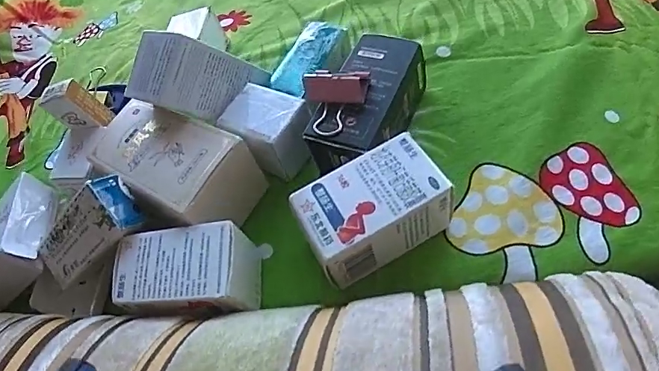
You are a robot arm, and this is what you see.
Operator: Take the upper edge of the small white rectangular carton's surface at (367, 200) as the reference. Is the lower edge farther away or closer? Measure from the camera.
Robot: Closer
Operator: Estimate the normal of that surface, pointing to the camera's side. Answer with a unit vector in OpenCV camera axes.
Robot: (-0.22, -0.50, -0.84)
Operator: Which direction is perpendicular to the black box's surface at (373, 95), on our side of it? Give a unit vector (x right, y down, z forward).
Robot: (-0.22, -0.51, -0.83)
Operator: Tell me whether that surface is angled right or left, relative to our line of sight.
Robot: Left
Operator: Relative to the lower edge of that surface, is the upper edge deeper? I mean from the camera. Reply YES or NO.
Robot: YES
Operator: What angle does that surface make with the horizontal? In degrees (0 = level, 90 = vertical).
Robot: 0°
